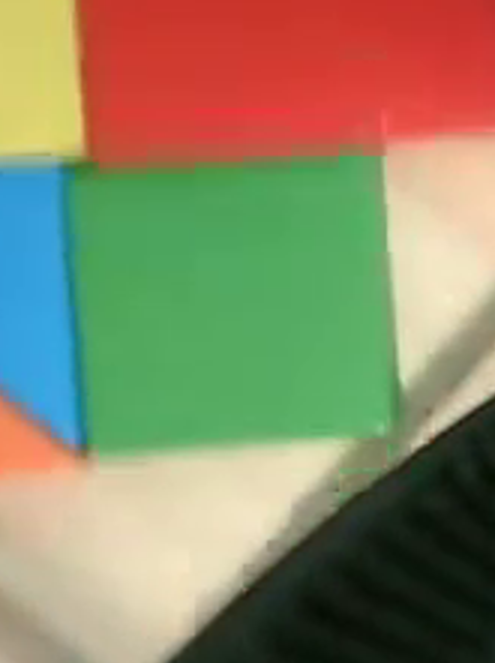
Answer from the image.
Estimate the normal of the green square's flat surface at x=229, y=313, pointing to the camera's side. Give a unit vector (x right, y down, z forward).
[-0.26, 0.16, -0.95]
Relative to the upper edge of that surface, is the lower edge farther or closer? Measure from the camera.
Farther
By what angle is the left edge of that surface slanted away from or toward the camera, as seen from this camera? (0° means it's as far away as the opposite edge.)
Away from the camera by 16°
